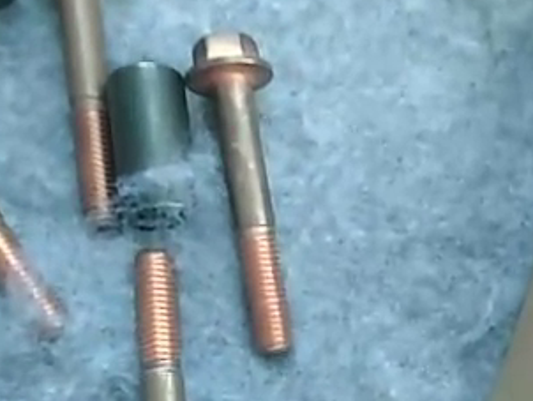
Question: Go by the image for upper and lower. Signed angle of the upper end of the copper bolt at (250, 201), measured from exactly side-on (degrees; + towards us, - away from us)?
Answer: -14

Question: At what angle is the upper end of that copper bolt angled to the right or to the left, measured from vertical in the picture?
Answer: to the left by 9 degrees

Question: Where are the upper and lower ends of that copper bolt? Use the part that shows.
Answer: (223, 33) and (275, 355)

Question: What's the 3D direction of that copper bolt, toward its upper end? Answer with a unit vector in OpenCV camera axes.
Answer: [-0.15, -0.96, 0.24]

